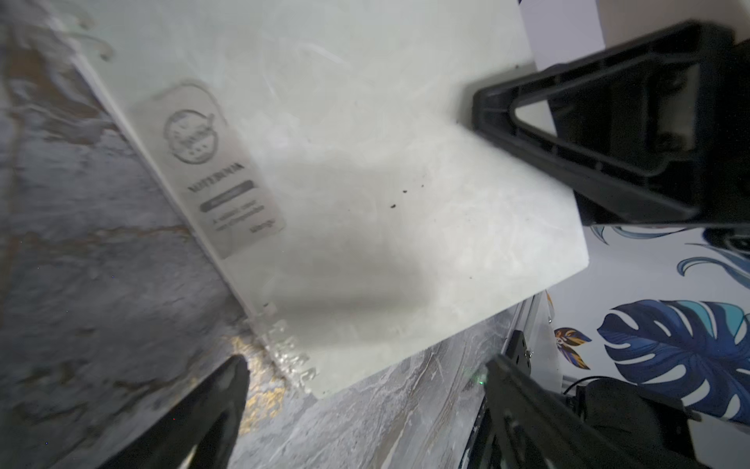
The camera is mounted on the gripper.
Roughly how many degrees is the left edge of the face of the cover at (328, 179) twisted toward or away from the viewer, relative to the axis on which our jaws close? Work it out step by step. Normal (right, down, forward): x=0.13, y=0.32, z=-0.94
Line between the fingertips: x=1.00, y=0.00, z=0.02
Result: Toward the viewer by 6°.
